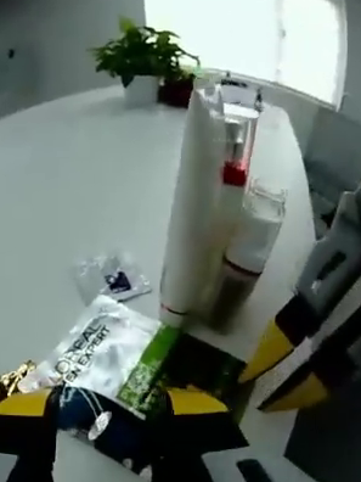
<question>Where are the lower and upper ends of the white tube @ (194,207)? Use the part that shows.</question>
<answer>(171,325) and (204,89)</answer>
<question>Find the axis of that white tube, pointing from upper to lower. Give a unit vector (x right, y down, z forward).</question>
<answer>[-0.11, 0.74, 0.67]</answer>
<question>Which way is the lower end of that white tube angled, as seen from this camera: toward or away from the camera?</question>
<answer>away</answer>
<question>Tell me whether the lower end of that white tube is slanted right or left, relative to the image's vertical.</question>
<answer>left</answer>
